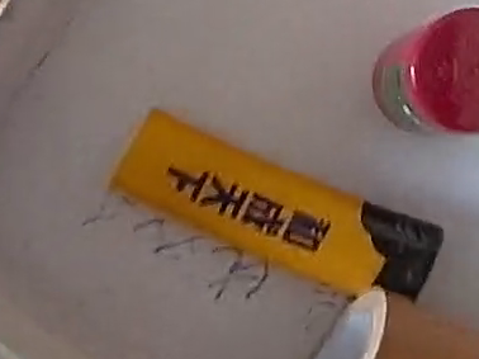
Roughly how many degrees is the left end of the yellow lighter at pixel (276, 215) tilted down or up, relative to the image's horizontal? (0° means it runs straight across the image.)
23° up
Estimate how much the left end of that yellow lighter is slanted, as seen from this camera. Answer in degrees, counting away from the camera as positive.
-8
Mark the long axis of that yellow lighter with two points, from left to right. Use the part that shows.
(128, 145) and (430, 272)
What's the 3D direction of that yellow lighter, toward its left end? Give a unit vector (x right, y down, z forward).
(-0.90, -0.44, -0.07)
